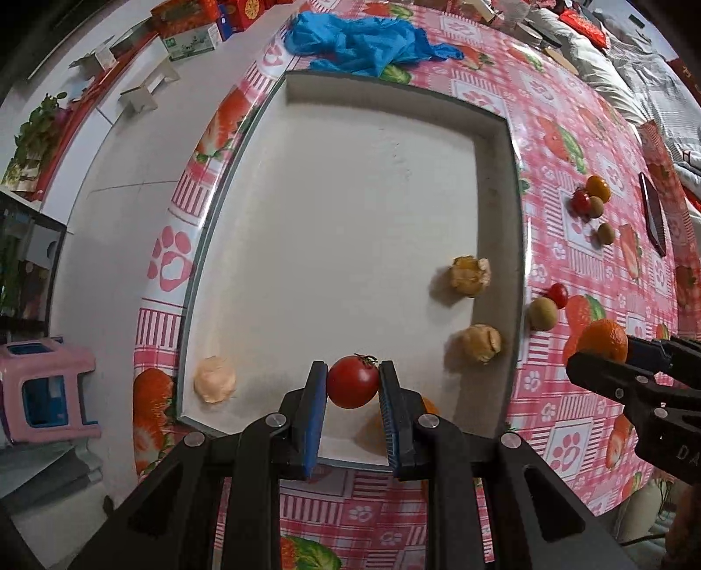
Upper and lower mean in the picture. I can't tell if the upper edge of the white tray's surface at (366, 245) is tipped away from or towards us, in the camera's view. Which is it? Away
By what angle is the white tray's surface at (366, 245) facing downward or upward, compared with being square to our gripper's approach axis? Up by 23 degrees
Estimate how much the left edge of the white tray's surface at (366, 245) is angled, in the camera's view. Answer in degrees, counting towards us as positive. 6
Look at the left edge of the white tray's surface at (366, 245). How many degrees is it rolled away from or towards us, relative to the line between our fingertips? Towards by 2 degrees
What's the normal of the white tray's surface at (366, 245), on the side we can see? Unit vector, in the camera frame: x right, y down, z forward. x=0.04, y=-0.18, z=-0.98
